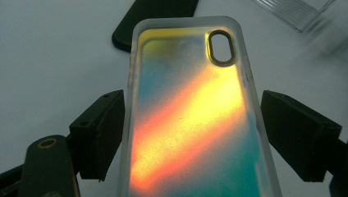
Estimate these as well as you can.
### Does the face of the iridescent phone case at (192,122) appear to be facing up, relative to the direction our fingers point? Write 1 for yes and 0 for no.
1

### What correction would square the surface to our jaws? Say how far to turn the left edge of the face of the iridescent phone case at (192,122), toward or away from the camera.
Turn it 2° toward the camera

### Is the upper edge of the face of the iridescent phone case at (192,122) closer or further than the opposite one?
Further

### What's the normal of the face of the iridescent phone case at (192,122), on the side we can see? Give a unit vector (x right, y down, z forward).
x=-0.03, y=-0.37, z=-0.93

